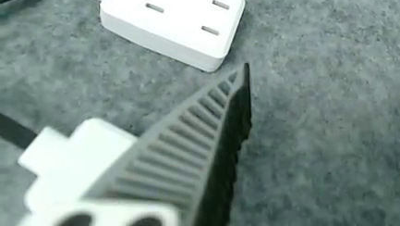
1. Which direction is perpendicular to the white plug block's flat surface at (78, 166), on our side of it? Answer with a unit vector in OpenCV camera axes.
x=0.13, y=-0.23, z=-0.96
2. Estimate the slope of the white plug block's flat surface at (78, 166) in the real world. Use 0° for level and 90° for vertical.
2 degrees
